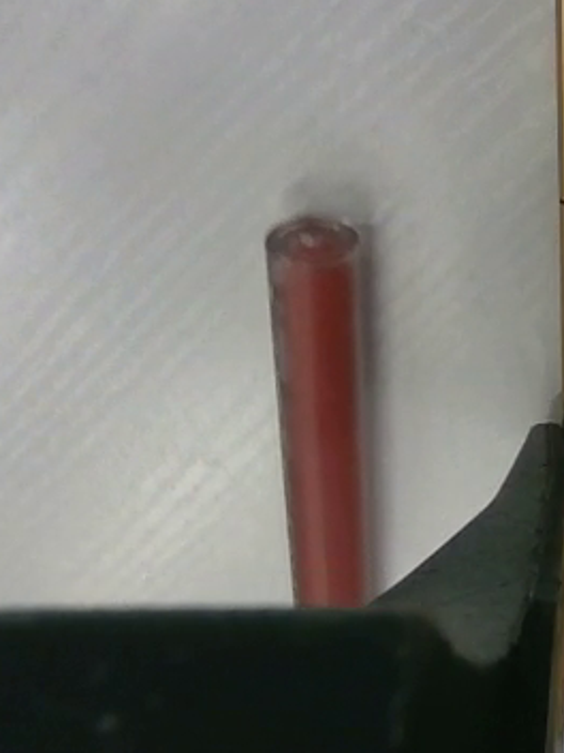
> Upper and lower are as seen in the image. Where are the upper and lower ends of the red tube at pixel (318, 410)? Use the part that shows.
(309, 217) and (329, 608)
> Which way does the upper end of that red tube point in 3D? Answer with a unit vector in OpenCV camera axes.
(-0.06, -0.80, -0.60)
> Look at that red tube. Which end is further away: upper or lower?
Lower
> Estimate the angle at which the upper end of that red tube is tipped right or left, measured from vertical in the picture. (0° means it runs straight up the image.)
3 degrees left
